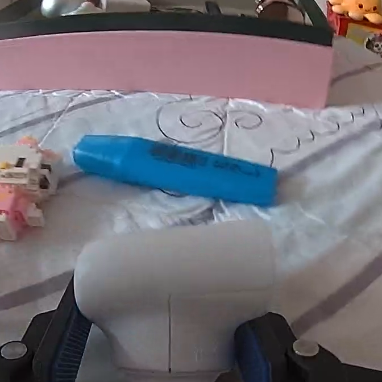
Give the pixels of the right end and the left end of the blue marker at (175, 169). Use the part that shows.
(276, 190) and (73, 149)
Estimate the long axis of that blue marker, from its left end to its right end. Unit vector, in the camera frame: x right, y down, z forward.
[0.97, 0.21, -0.15]
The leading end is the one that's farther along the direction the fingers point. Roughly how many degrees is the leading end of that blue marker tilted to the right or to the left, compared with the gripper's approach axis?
Left by 73°.
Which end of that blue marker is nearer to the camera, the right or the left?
Right.
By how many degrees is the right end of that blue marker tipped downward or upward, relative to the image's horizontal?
Down by 11°.
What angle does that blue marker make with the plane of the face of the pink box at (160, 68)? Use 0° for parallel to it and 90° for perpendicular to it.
5°.
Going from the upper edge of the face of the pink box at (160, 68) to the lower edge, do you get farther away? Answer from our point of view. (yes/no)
Yes.
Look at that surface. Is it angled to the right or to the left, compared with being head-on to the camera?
Left.
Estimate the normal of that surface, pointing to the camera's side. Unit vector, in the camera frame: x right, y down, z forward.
[-0.16, 0.66, -0.73]
